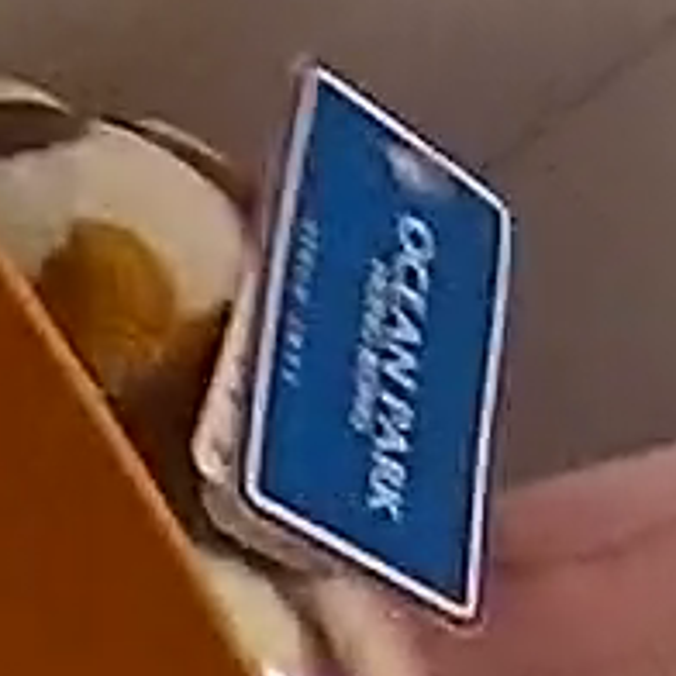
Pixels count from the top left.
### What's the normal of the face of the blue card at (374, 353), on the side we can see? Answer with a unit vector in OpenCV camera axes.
(0.74, -0.21, -0.63)

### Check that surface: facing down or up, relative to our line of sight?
up

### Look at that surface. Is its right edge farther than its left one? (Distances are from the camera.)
yes

